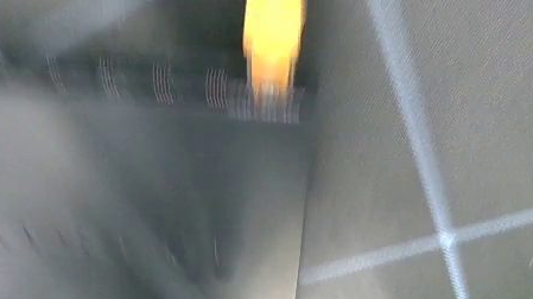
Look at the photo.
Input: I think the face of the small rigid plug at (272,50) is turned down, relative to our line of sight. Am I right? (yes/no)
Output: yes
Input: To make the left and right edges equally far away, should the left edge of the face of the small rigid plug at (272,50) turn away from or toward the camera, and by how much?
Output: turn it toward the camera by 4 degrees
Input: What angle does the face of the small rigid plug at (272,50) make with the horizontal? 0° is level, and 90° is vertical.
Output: 3 degrees
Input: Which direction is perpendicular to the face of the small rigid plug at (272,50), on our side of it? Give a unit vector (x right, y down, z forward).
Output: (-0.08, 0.45, -0.89)
